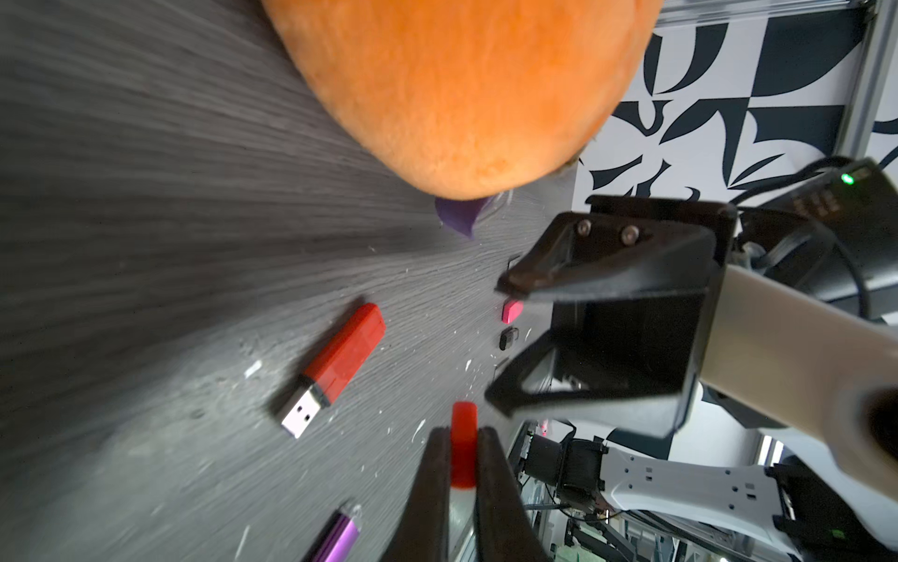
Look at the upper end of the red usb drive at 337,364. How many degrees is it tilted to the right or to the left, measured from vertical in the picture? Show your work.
Ends: upper 380,308; lower 286,430
Result: 38° right
